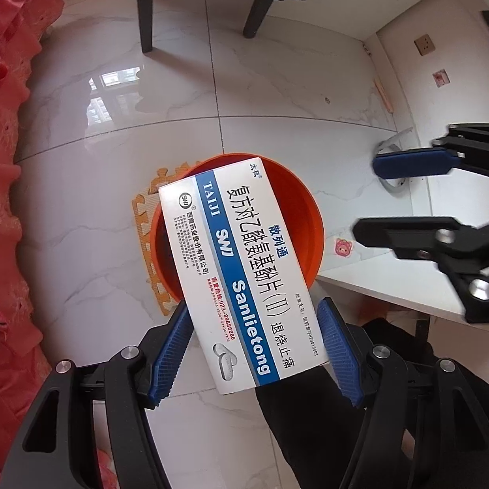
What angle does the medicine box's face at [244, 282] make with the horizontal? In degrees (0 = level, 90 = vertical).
20°
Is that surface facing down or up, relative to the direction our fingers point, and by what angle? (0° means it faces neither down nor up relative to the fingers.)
up by 25°
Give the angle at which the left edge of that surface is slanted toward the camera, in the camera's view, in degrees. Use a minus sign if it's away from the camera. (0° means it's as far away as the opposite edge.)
-2
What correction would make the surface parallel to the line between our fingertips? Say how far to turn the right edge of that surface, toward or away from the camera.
0°
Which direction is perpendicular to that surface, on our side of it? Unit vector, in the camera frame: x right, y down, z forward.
[-0.03, -0.17, -0.98]
